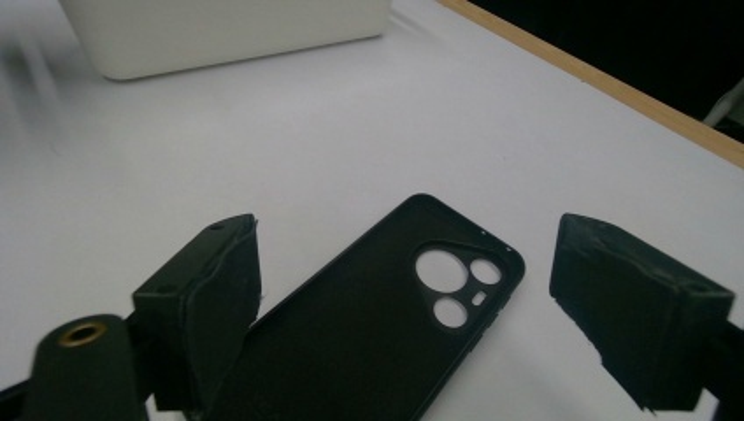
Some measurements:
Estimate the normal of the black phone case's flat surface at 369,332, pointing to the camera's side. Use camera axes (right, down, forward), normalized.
[0.14, -0.66, -0.74]
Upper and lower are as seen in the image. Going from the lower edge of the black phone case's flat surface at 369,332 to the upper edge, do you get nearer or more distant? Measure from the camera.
More distant
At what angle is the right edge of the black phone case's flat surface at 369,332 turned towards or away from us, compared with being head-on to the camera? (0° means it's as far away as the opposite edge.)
9° away
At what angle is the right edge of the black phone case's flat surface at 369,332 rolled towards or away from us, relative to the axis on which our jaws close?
8° away
